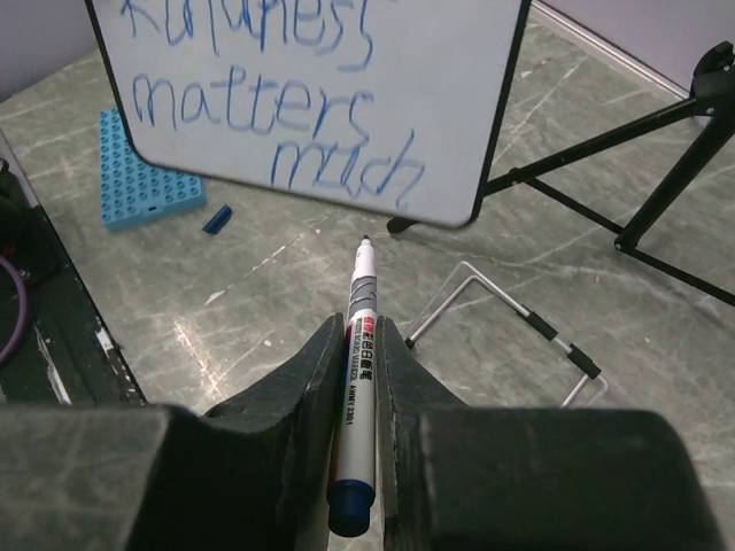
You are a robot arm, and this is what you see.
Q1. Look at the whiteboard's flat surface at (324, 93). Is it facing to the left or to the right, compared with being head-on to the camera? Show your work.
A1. Normal (right, down, forward): x=-0.29, y=0.61, z=-0.74
Result: left

